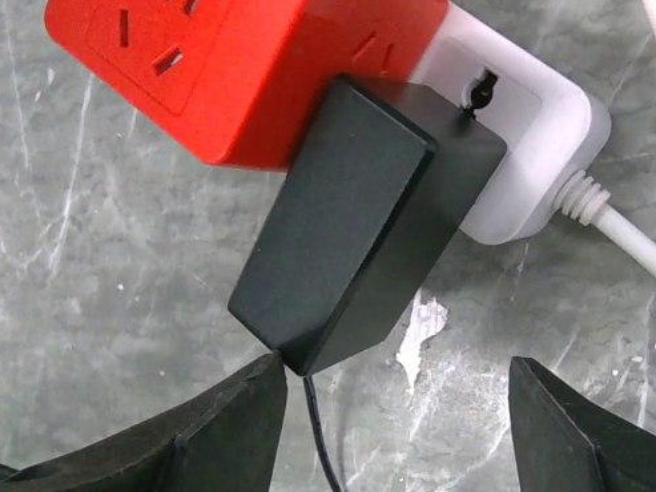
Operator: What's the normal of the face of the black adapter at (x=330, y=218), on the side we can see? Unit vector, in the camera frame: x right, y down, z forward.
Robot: x=-0.54, y=0.10, z=-0.83
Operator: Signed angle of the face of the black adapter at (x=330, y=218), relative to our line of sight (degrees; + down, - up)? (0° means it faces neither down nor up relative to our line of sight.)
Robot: 4
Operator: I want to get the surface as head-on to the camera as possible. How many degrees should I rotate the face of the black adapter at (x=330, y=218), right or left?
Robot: Turn it 33° right.
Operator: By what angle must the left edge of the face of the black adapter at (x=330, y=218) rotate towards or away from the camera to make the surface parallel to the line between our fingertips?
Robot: Turn it 24° towards the camera.
